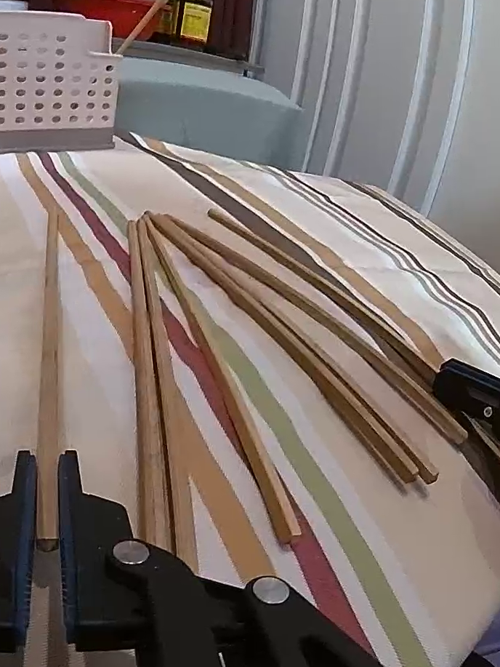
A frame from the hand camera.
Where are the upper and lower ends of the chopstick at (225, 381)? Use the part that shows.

(145, 224) and (290, 544)

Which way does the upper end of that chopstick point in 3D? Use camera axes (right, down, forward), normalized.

(-0.38, -0.61, 0.69)

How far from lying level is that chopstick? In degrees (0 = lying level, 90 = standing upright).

1 deg

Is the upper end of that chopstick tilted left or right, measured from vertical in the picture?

left

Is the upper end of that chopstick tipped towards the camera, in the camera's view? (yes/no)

no

